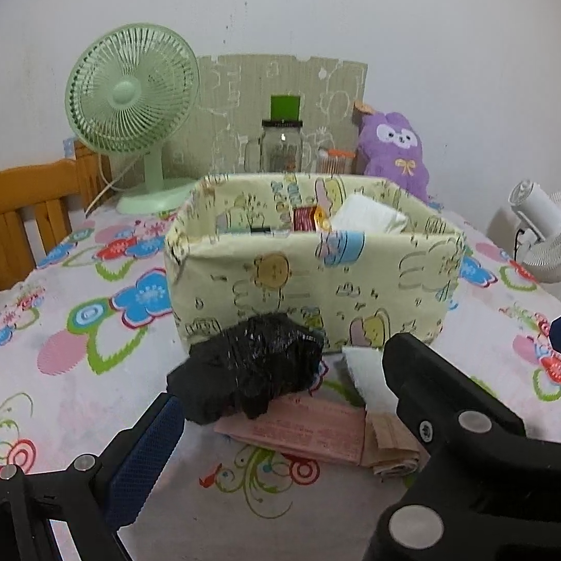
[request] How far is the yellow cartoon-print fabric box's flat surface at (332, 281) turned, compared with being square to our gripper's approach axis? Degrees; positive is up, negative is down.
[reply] -23
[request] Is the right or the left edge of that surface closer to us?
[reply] Left
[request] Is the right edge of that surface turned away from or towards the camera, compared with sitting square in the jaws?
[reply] Away
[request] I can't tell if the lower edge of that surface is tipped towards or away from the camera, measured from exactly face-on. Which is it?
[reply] Away
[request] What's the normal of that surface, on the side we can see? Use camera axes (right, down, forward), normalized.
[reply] [0.13, 0.54, -0.83]
